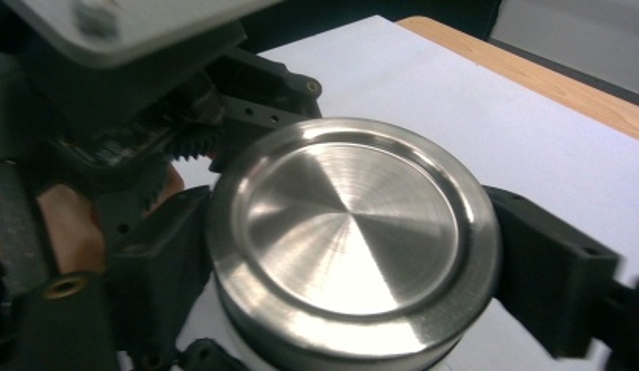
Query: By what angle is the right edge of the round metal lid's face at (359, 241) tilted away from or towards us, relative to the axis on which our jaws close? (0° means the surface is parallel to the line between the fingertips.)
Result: 1 degree away
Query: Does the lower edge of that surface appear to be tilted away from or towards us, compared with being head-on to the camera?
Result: towards
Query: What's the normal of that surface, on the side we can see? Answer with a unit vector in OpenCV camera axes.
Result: x=0.05, y=-0.62, z=-0.78
